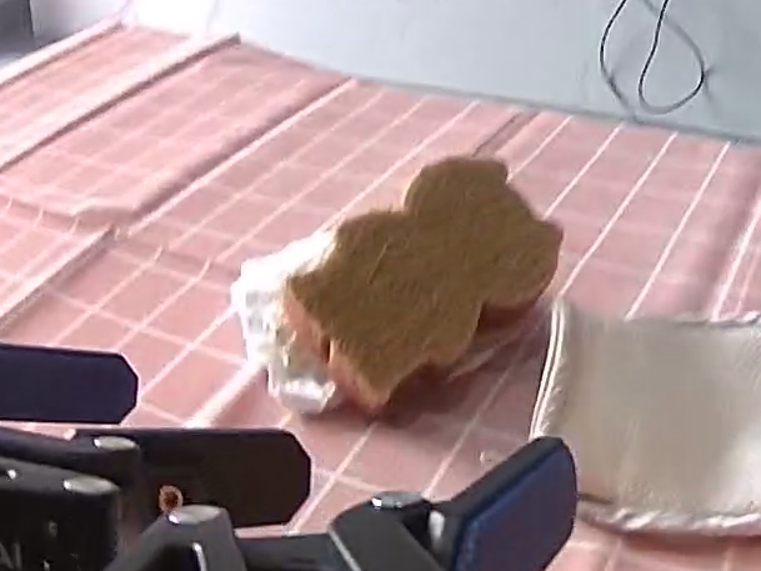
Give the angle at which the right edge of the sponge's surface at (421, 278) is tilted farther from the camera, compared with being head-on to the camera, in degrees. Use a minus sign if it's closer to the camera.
9
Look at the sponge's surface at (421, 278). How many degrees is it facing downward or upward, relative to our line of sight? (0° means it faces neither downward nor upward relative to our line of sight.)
25° upward.
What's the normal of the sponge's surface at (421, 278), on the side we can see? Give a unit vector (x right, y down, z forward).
[0.10, -0.42, -0.90]
